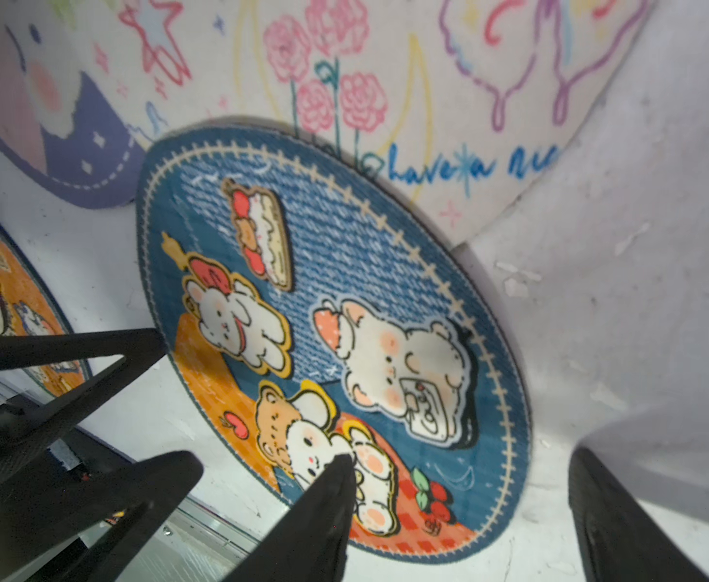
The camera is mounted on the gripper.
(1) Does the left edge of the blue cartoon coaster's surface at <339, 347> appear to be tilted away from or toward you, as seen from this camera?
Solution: away from me
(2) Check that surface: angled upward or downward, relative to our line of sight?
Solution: downward
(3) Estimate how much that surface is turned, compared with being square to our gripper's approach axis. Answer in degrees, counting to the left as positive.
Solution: 20
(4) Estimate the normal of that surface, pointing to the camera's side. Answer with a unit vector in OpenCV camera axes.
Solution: [-0.59, 0.42, -0.69]
